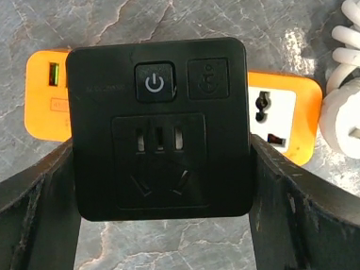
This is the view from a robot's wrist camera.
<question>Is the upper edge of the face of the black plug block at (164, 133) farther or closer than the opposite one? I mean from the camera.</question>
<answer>Closer.</answer>
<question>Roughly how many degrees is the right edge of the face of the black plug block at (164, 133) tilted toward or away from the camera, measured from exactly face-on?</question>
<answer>Toward the camera by 3°.</answer>
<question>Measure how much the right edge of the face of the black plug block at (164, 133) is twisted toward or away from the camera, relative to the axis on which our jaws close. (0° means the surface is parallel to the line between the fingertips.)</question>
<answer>Toward the camera by 2°.</answer>
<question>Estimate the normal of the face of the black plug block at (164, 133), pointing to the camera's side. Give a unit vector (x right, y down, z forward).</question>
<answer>[-0.01, 0.16, -0.99]</answer>
